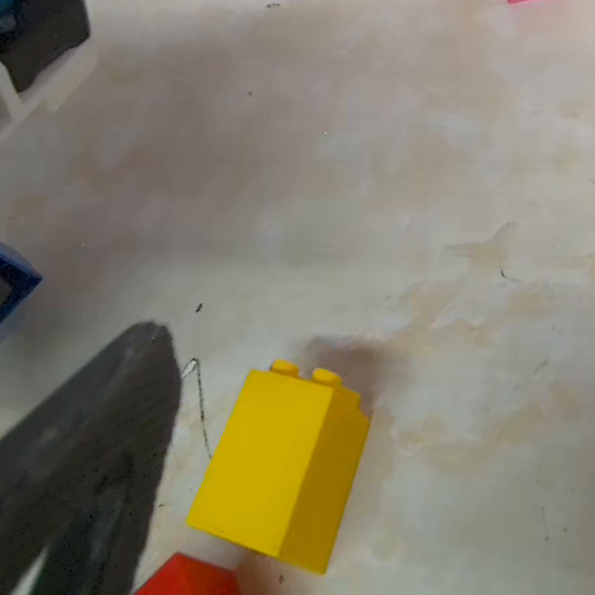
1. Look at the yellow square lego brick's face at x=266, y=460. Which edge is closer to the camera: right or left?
The right edge
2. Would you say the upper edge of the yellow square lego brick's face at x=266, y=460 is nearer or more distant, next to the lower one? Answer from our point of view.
More distant
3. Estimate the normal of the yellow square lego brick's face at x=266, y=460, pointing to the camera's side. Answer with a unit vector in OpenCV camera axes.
(-0.46, -0.39, -0.80)
